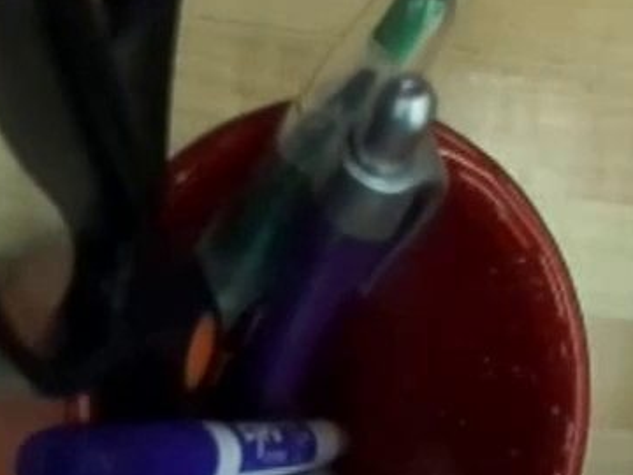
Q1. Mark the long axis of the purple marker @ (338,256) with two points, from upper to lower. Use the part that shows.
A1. (444,89) and (241,408)

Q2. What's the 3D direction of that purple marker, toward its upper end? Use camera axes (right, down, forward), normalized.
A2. x=0.25, y=-0.45, z=-0.86

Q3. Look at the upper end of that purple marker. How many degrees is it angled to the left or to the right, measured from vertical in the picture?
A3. 33° right

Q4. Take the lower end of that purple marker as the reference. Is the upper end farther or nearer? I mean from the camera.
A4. nearer

